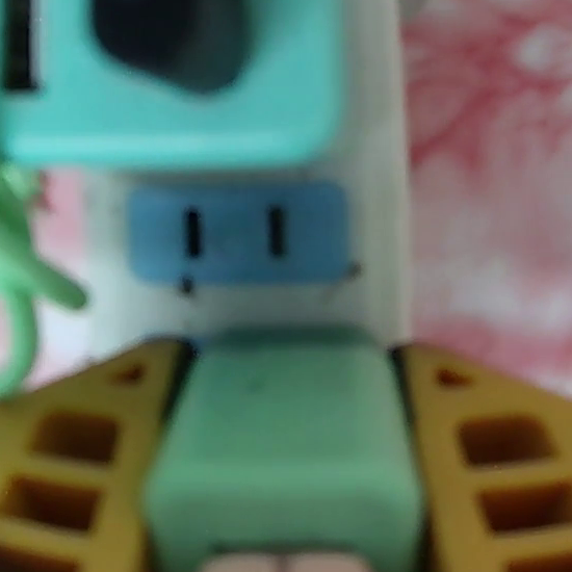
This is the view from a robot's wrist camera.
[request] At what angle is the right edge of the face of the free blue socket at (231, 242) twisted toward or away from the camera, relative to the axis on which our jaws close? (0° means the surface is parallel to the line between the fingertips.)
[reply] 3 deg toward
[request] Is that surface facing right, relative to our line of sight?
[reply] nope
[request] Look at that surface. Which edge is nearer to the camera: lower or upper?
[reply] upper
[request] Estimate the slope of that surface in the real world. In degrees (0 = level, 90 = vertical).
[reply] 9 deg
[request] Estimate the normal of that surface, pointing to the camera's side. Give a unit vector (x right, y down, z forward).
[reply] (-0.07, 0.38, -0.92)
